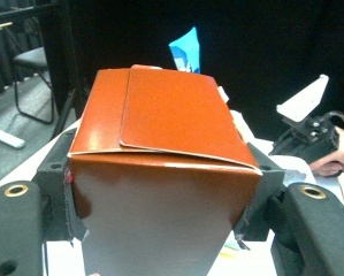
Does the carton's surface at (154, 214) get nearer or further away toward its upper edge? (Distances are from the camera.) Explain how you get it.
Normal (right, down, forward): x=0.11, y=0.55, z=-0.83
Result: nearer
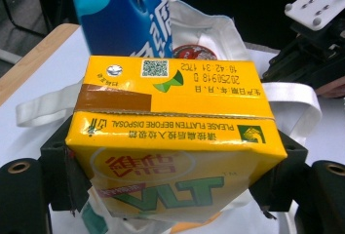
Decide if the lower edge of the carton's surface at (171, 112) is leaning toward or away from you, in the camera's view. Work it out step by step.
Normal (right, down, forward): x=0.11, y=-0.53, z=-0.84
Result: toward
